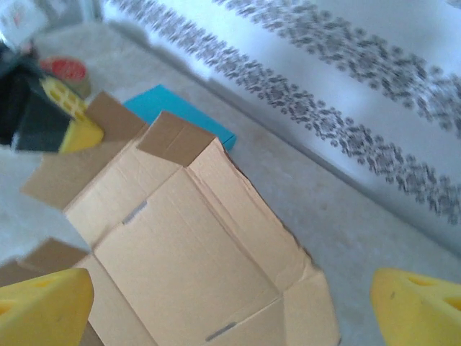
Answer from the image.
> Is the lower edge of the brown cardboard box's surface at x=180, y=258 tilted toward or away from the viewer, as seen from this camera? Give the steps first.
Normal (right, down, forward): [-0.33, 0.10, -0.94]
Result: Away from the viewer.
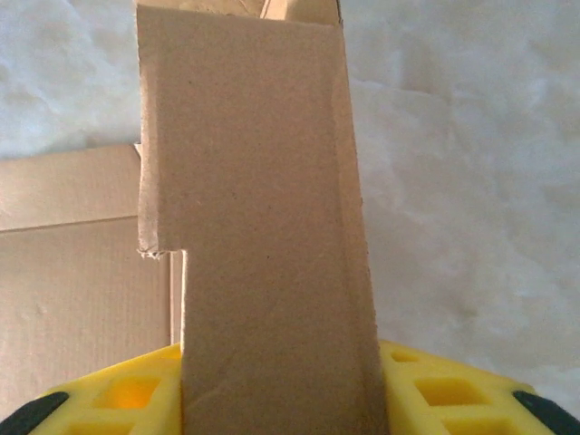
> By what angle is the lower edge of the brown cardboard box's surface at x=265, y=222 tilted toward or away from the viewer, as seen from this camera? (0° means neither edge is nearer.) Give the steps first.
Normal (right, down, forward): [0.21, -0.19, -0.96]
Result: 10 degrees toward the viewer.
